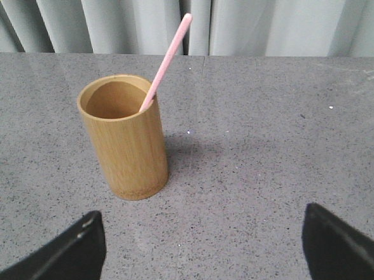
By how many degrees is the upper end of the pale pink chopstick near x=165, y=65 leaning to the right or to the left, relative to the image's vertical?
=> Right by 26 degrees.
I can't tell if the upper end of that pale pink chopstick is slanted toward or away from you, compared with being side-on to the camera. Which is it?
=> Toward.
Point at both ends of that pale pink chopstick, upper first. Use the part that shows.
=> x=190, y=13 and x=141, y=113
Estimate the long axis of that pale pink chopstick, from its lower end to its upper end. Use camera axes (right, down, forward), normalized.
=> x=0.43, y=-0.63, z=-0.65
